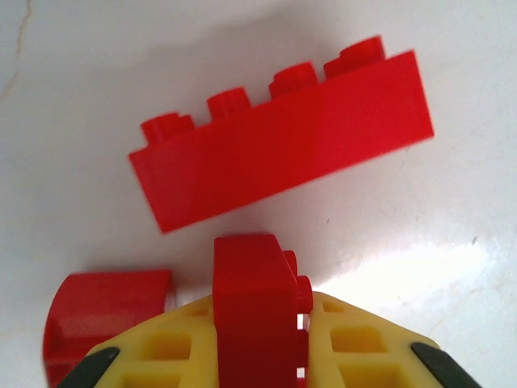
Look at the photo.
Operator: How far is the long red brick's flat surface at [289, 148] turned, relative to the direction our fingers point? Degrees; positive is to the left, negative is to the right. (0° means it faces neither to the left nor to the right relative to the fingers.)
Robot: -2
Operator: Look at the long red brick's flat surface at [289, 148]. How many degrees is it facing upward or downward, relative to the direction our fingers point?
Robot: 14 deg upward
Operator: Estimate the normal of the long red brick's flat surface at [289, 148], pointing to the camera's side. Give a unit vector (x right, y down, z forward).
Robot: (0.01, 0.21, -0.98)
